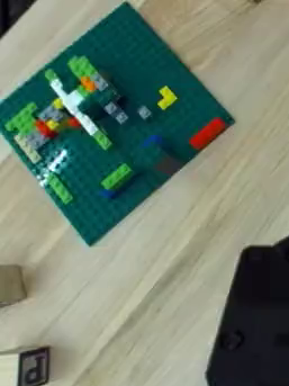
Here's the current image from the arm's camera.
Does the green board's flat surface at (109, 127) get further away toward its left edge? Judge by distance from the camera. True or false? True.
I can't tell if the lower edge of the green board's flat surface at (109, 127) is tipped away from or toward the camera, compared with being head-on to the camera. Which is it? Toward.
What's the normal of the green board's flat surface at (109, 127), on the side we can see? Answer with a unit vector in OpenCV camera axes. [-0.48, -0.21, -0.85]
